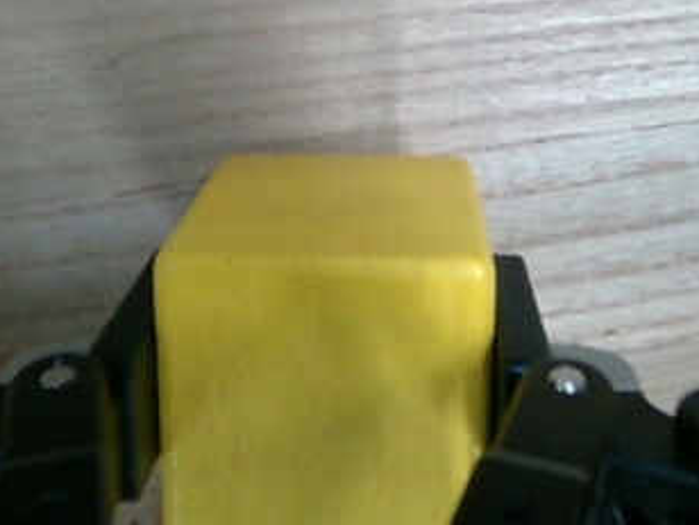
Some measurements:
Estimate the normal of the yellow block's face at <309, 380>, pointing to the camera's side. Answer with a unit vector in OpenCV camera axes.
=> x=-0.07, y=0.36, z=-0.93
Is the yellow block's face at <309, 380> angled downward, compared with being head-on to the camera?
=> yep
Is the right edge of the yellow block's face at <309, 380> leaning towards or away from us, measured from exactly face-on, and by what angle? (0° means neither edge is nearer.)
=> 7 degrees towards us
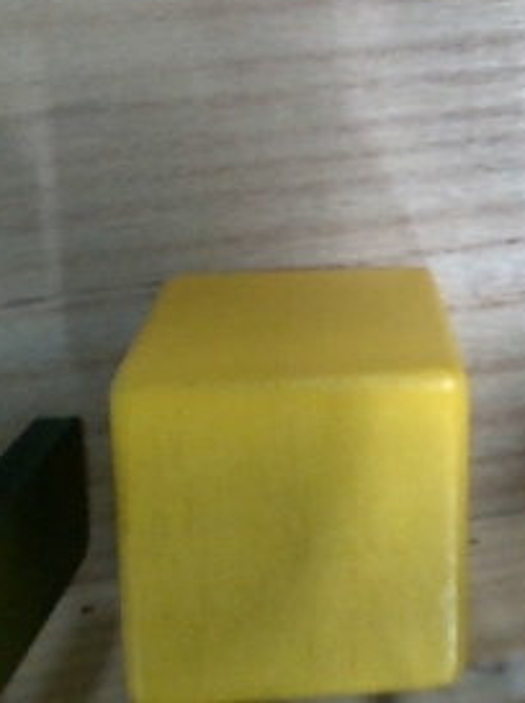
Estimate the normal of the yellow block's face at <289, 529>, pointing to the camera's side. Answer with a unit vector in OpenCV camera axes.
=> x=-0.07, y=0.31, z=-0.95
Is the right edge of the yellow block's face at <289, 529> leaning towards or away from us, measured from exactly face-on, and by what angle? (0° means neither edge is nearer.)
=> 3 degrees towards us
